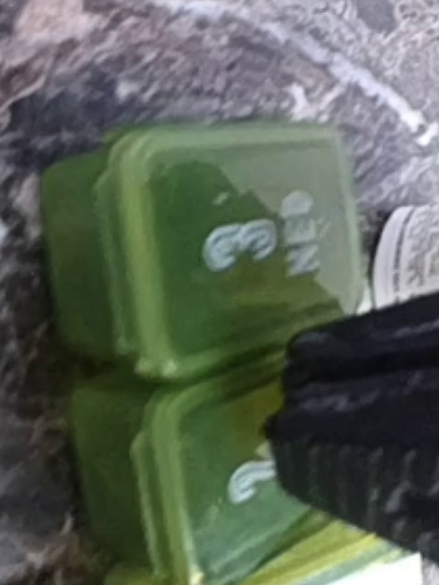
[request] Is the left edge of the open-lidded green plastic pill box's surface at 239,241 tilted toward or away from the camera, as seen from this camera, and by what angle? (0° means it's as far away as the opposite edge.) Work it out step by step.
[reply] Normal (right, down, forward): [0.66, 0.00, -0.75]
Result: Toward by 43°.
